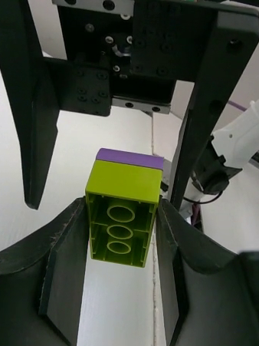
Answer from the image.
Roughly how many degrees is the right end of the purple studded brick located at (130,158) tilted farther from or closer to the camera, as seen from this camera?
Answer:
closer by 4 degrees
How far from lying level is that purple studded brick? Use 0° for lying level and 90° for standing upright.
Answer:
31 degrees
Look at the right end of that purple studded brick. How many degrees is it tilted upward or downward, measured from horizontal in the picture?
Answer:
down by 8 degrees
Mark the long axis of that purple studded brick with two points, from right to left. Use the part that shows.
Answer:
(163,163) and (96,153)
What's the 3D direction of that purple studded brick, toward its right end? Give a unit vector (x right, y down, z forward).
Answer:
(0.99, 0.15, -0.07)
